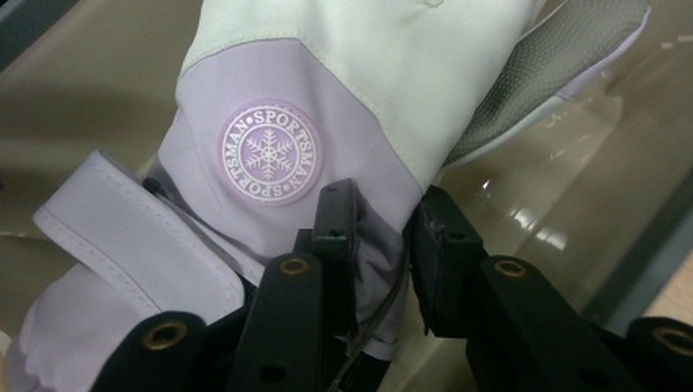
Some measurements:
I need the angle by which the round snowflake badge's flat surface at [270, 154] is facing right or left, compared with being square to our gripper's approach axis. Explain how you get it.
Normal (right, down, forward): x=-0.07, y=0.05, z=-1.00
Fingers: x=-0.01, y=-0.31, z=0.95
Result: 4 deg left.
